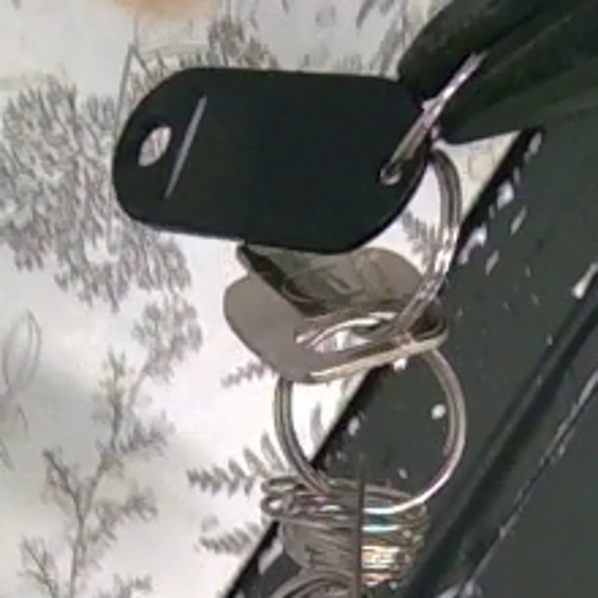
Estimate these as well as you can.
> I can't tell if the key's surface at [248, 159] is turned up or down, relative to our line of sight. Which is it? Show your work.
Normal (right, down, forward): x=-0.56, y=-0.25, z=-0.79
Result: up
